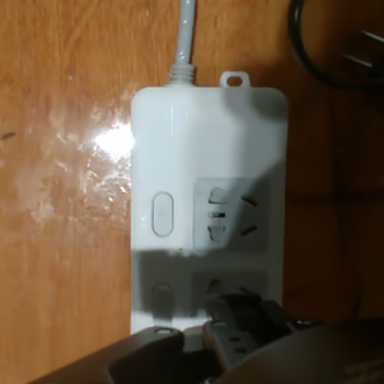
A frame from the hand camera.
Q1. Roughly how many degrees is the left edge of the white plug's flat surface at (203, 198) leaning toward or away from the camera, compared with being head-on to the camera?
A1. toward by 3°

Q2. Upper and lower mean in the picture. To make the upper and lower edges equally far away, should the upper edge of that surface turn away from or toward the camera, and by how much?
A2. turn it away from the camera by 8°

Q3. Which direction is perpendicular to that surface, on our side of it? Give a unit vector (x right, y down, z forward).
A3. [0.04, 0.12, -0.99]

